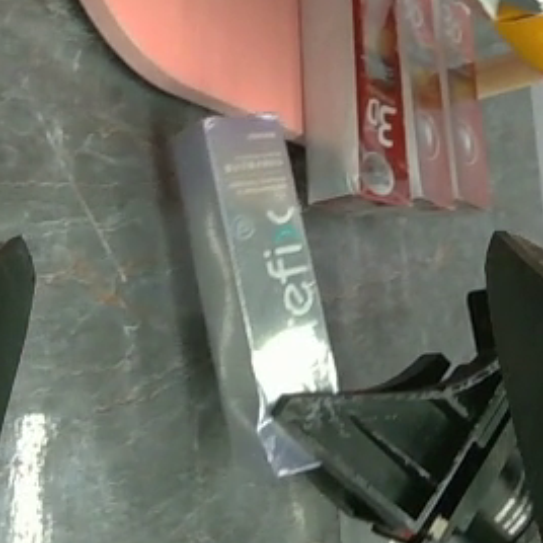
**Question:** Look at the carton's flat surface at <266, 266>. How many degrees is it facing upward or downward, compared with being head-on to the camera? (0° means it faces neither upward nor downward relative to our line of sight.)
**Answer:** 7° up.

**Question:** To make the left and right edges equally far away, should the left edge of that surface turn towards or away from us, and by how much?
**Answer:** Turn it 34° away from us.

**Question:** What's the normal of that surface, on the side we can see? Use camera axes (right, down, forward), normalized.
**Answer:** [0.56, -0.10, -0.82]

